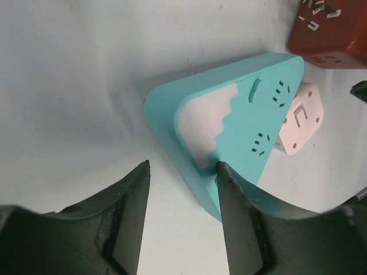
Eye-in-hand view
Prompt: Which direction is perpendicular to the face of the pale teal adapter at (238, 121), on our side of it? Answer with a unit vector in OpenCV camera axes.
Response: x=0.62, y=0.28, z=-0.73

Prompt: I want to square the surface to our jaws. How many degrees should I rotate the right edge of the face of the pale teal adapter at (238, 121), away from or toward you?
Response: turn it toward me by 39 degrees

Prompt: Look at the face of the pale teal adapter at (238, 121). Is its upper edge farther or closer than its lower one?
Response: closer

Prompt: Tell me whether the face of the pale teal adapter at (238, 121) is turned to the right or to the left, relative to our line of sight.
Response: right

